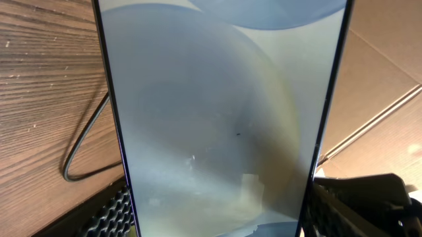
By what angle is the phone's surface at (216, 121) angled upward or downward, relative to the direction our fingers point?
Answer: upward by 5 deg
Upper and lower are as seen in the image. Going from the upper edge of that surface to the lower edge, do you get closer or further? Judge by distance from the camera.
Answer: further
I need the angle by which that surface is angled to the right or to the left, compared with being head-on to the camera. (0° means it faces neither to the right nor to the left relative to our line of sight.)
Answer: to the left by 1 deg
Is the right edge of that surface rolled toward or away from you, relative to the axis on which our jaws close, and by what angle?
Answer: toward me by 2 deg
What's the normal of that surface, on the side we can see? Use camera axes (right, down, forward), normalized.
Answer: (-0.04, 0.36, -0.93)
